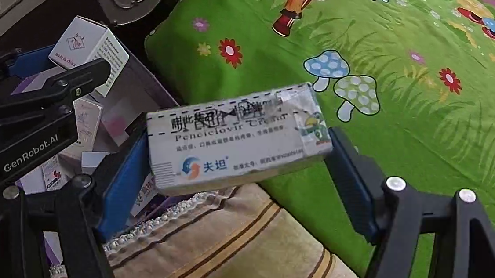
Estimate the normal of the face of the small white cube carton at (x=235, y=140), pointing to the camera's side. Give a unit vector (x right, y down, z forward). (0.05, -0.26, -0.96)
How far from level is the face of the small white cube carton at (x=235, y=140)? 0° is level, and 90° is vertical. 9 deg
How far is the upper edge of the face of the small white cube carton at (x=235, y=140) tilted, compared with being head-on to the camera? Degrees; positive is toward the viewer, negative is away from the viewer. -15
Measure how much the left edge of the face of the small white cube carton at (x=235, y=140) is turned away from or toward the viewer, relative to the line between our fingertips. Toward by 1 deg
